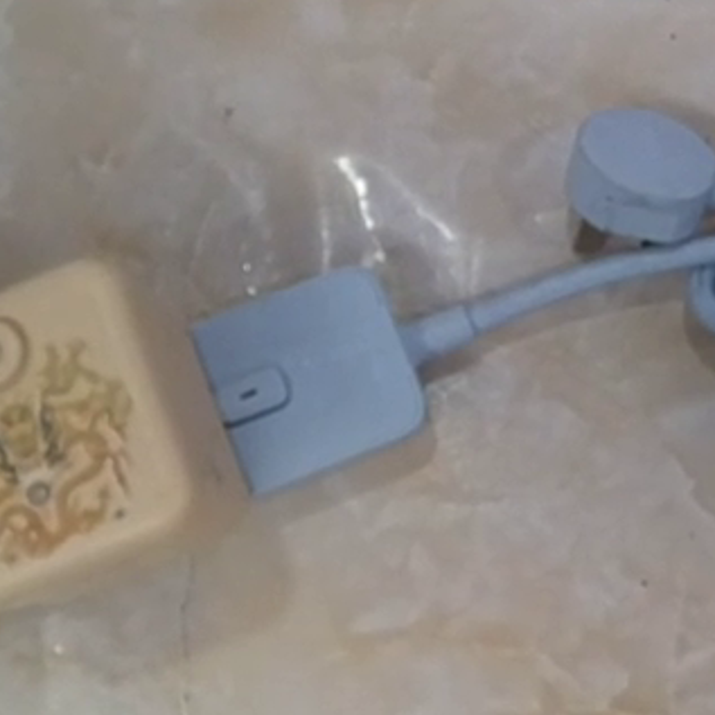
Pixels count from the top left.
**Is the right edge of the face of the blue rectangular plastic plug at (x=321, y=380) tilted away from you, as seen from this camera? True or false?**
false

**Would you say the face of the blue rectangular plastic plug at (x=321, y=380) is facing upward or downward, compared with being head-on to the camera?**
up

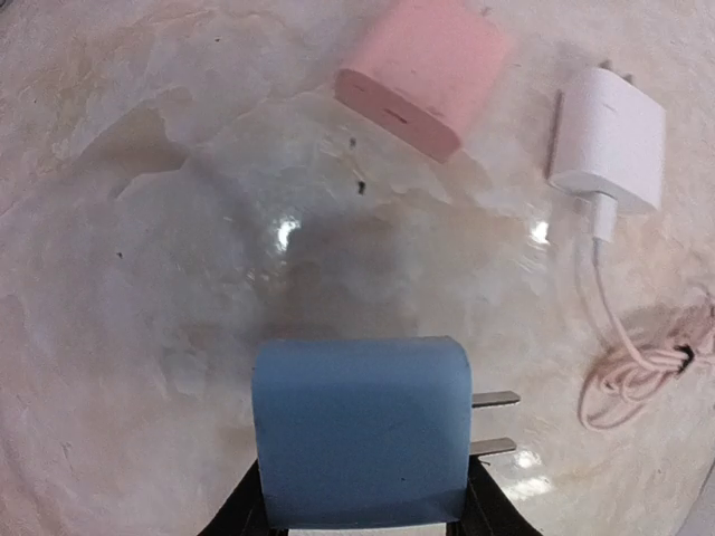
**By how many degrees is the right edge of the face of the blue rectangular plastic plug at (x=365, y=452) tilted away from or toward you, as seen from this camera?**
away by 3°

